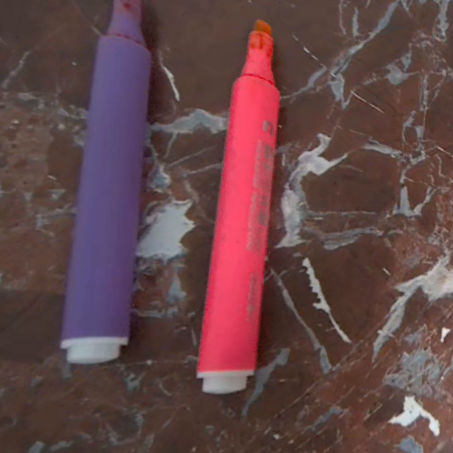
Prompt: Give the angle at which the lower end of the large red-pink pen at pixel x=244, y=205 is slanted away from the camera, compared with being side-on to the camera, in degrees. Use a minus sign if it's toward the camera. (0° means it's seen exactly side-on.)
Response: -18

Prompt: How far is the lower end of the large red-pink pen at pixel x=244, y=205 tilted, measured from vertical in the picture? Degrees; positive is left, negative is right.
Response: 6

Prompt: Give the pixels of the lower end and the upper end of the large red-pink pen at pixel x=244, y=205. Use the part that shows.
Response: x=223, y=393 and x=264, y=21

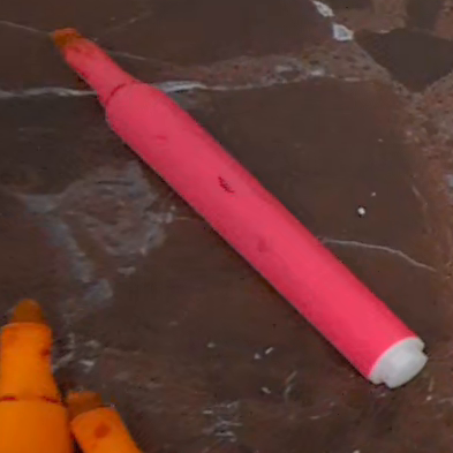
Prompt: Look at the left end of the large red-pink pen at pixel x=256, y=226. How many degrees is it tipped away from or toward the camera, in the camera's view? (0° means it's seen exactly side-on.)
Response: 29° away from the camera

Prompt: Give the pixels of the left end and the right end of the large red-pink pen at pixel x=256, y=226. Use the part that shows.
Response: x=56, y=32 and x=412, y=378

